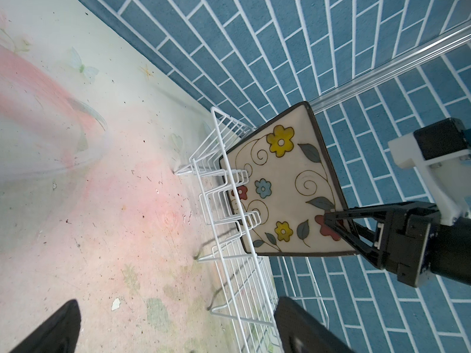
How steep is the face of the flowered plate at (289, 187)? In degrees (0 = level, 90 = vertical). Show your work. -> Normal (right, down, forward): [-0.57, 0.14, -0.81]
Up: [0.88, -0.31, -0.36]
Result: 75 degrees
